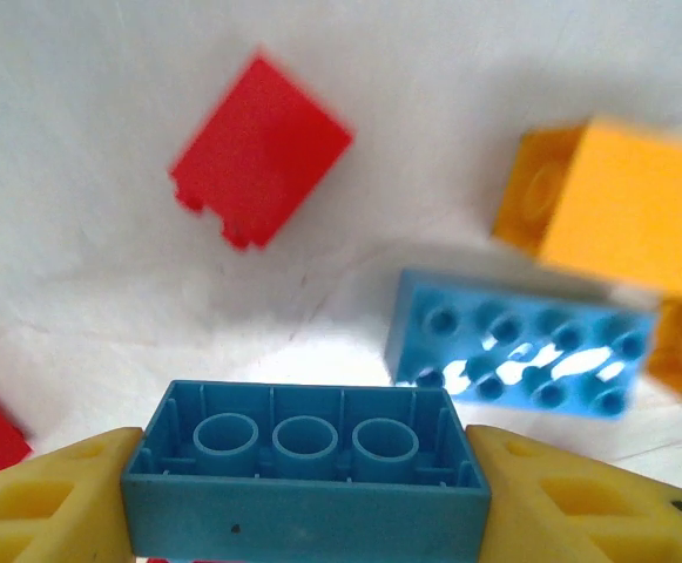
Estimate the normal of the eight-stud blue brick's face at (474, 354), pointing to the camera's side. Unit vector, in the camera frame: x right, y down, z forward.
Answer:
[0.04, 0.17, -0.98]
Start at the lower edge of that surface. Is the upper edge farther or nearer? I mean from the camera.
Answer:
nearer
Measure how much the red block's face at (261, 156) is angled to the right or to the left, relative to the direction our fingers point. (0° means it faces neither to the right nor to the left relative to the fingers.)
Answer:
3° left
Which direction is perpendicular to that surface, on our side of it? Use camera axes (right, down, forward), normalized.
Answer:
[0.04, 0.27, -0.96]
